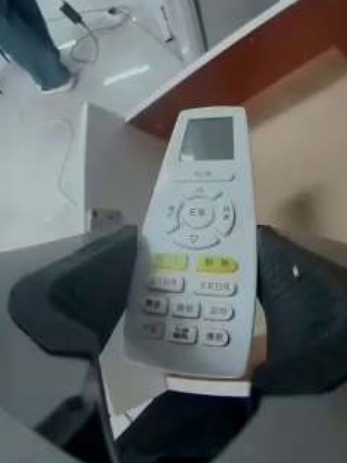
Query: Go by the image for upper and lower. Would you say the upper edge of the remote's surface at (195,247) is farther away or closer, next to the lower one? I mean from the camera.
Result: farther away
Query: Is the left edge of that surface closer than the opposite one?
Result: no
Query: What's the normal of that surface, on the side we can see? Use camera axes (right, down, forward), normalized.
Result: [-0.24, -0.26, -0.94]
